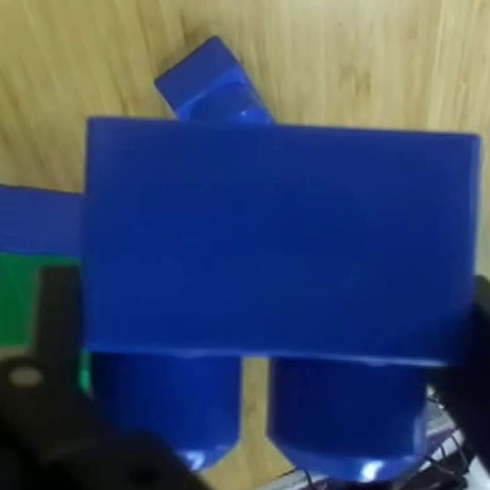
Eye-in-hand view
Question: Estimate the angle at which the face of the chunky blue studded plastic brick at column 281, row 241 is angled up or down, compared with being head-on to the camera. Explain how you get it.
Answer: Normal (right, down, forward): x=0.17, y=-0.01, z=-0.99
Result: 1 degree up

